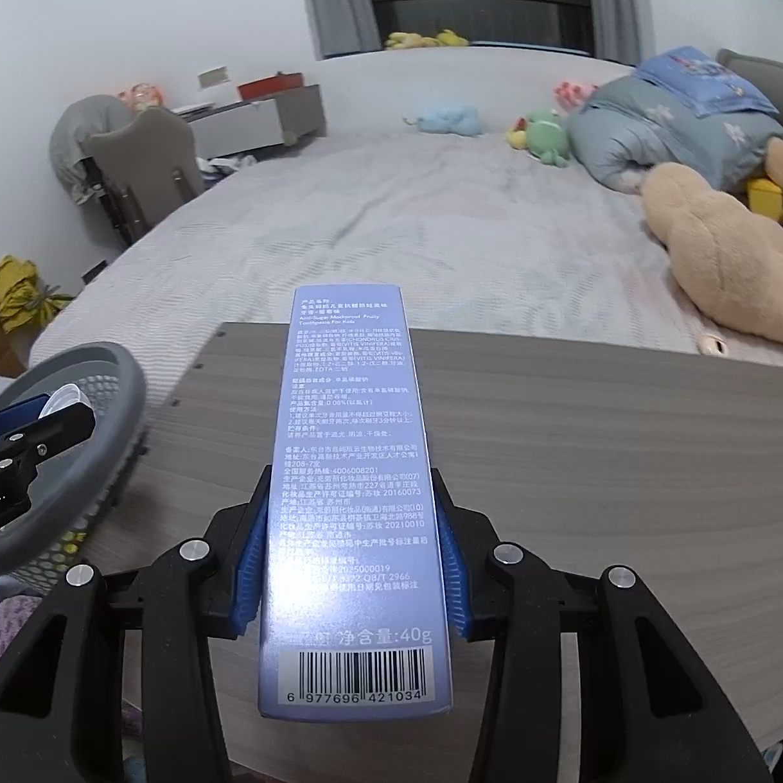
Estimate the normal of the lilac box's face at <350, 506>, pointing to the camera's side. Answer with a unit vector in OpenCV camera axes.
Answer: [0.07, -0.64, -0.77]
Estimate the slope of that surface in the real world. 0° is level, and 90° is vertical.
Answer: 9 degrees.
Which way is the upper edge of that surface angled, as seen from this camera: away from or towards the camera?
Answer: Away.
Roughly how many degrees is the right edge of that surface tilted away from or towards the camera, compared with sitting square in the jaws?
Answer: 0 degrees.
